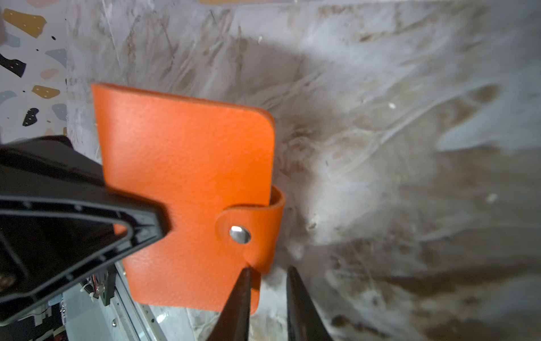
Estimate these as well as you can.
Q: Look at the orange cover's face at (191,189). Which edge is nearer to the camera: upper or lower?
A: upper
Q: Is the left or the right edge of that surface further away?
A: left
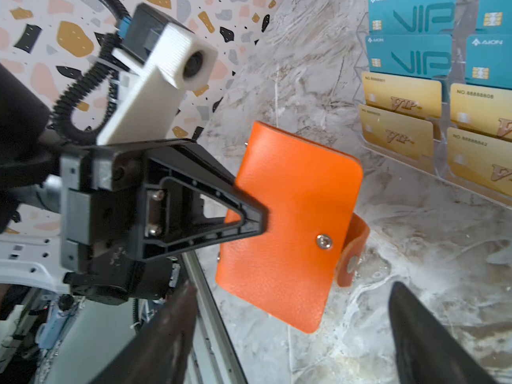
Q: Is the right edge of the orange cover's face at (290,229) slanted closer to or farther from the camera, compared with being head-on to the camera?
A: closer
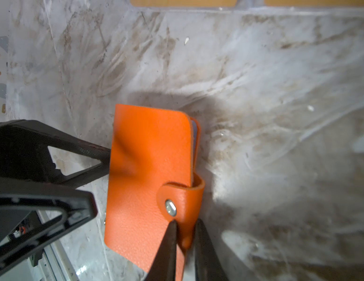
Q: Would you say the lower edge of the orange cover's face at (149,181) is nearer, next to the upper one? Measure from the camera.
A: nope
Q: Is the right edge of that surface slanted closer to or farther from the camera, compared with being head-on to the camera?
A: closer
